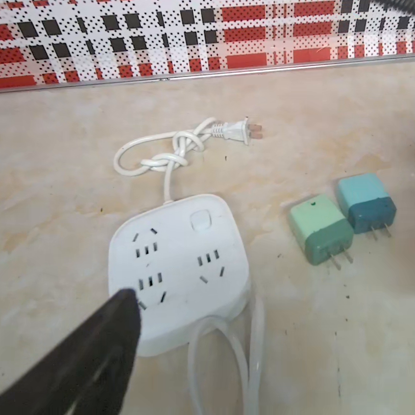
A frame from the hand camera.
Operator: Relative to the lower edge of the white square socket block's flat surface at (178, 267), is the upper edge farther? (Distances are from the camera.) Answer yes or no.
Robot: yes
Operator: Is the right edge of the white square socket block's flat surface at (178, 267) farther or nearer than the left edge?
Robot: nearer
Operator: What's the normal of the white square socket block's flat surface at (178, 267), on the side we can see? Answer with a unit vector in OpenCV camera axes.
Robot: (-0.14, -0.61, -0.78)
